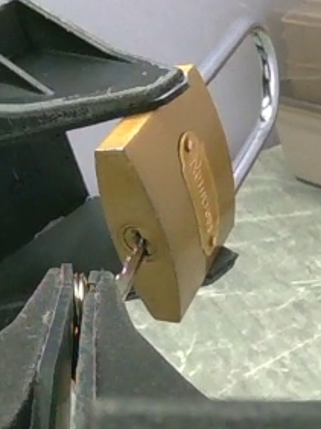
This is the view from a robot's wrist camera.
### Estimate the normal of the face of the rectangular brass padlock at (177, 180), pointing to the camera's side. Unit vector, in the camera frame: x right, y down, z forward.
x=0.82, y=-0.02, z=-0.58

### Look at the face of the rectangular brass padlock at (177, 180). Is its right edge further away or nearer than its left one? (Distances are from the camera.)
further away

